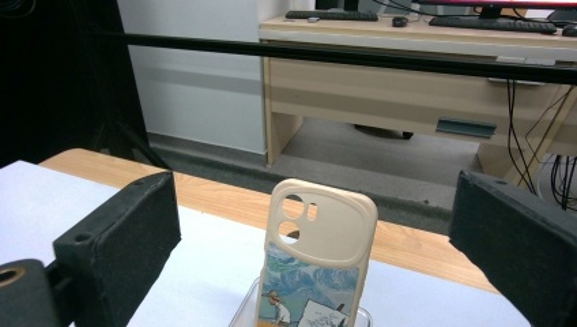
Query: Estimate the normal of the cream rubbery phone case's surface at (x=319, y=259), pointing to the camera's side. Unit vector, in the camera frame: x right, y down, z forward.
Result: x=-0.34, y=0.11, z=-0.94
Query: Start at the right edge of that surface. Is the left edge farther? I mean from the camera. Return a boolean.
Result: true
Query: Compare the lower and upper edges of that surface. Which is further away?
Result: the lower edge
